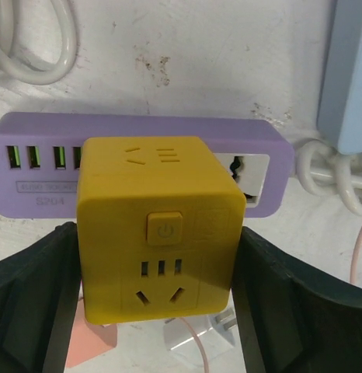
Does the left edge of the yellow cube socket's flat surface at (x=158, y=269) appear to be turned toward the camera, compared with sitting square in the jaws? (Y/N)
Y
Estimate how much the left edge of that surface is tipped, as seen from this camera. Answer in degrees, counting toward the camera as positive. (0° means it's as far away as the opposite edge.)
11
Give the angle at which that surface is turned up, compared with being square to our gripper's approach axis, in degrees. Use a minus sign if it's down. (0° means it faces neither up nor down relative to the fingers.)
22
